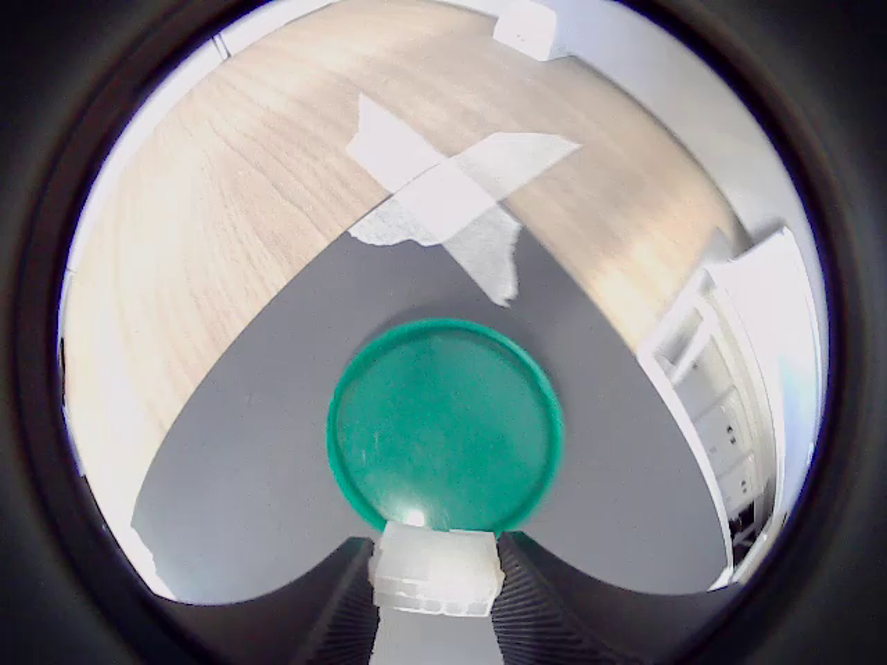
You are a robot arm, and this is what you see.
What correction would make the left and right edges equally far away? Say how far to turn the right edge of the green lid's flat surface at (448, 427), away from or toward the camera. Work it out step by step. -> Normal (right, down, forward): x=0.00, y=-0.12, z=-0.99
Result: turn it 1 degree toward the camera
